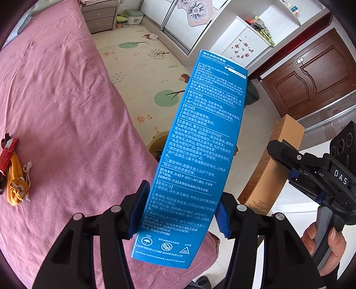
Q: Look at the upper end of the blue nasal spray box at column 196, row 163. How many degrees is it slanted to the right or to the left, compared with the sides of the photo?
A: Right by 17°.
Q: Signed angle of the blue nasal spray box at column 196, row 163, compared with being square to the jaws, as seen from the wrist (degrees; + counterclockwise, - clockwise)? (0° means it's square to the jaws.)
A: -18
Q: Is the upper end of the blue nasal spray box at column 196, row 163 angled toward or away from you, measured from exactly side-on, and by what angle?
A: Away by 5°.
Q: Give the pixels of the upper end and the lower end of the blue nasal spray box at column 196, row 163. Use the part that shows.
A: column 223, row 54 and column 159, row 269
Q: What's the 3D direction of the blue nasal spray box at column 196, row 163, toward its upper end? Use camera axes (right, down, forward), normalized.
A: x=0.29, y=-0.95, z=0.14
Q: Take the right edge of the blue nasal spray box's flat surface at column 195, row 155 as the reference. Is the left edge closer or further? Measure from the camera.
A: Closer.
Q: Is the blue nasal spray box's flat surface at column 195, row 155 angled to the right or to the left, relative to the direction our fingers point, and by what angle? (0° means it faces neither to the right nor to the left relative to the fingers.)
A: Right by 5°.
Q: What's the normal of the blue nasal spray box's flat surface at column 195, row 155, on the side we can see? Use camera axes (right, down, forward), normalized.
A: x=0.10, y=-0.12, z=-0.99
